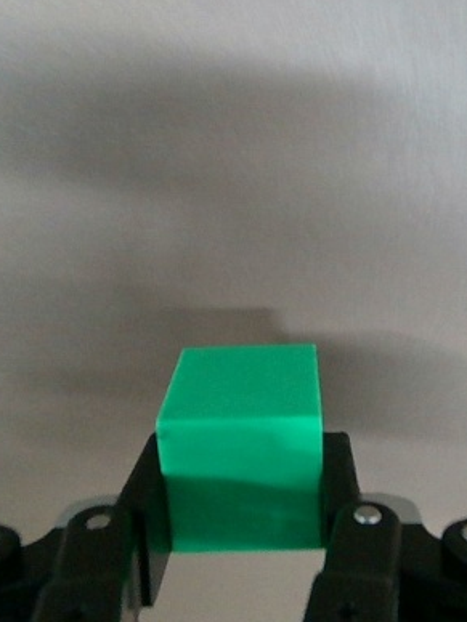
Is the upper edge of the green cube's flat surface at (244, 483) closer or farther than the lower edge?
closer

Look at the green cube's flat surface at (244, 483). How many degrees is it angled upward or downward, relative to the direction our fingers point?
downward by 4°

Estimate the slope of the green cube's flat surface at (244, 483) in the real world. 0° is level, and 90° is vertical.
2°

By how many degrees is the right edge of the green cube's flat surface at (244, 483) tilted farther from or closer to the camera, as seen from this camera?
closer to the camera by 6°

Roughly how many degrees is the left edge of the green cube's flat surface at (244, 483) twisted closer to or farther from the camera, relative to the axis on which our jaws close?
farther from the camera by 2°

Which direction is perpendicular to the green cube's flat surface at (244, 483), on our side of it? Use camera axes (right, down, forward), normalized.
[-0.12, 0.29, -0.95]

